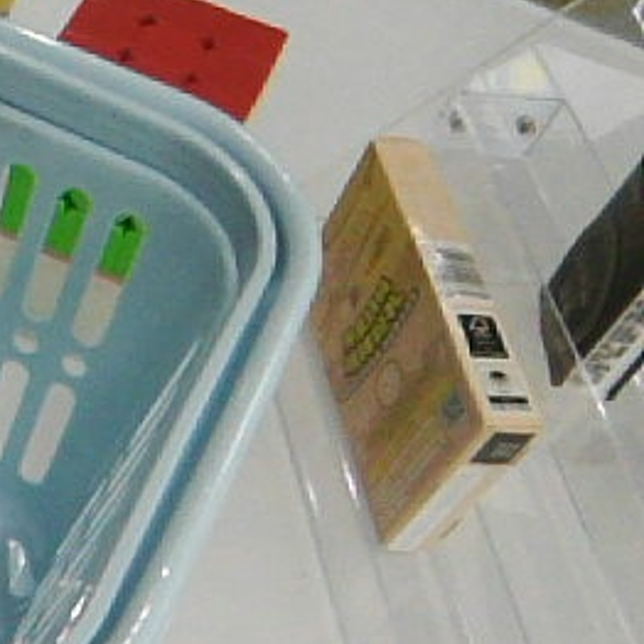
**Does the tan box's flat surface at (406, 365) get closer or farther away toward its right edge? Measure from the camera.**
closer

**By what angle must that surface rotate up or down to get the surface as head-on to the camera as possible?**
turn it down by 7°

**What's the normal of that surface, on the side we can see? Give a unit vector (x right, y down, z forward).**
[-0.89, -0.07, -0.46]

